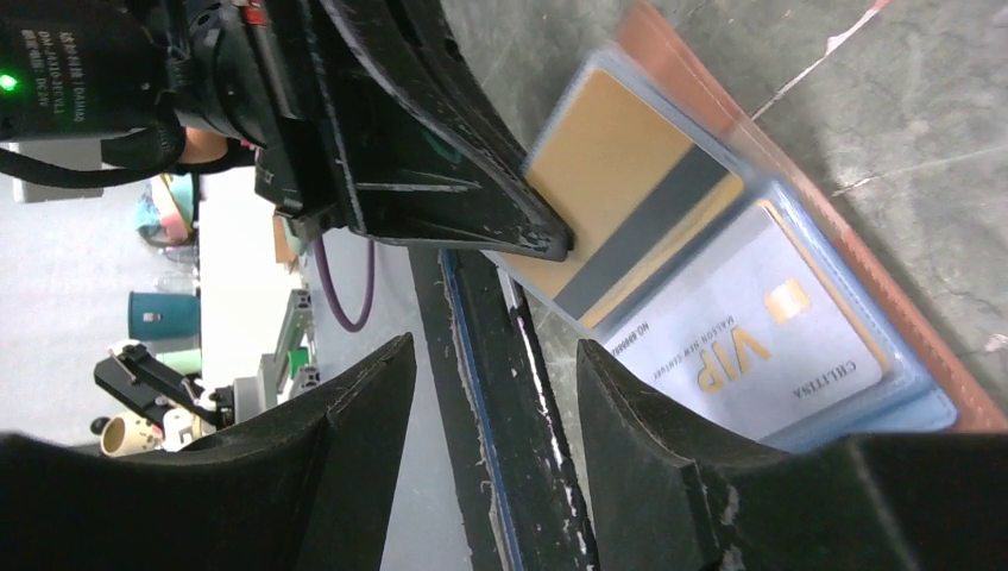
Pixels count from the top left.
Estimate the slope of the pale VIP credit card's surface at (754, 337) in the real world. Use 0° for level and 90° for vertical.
4 deg
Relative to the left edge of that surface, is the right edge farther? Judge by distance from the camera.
no
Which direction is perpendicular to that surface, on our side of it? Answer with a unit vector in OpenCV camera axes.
x=-0.83, y=0.05, z=-0.56
